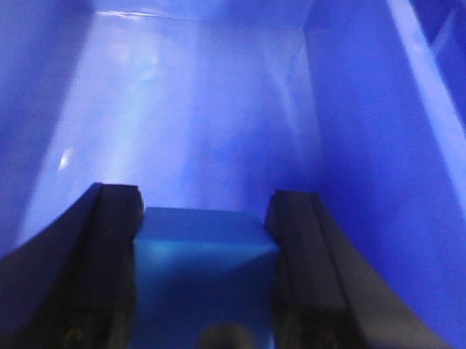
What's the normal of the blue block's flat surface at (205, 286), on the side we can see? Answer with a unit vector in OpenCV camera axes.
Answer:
x=0.14, y=0.33, z=-0.93
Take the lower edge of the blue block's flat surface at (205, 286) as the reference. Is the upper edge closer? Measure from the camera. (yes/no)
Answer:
Yes.
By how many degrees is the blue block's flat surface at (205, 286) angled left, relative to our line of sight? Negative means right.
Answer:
-5
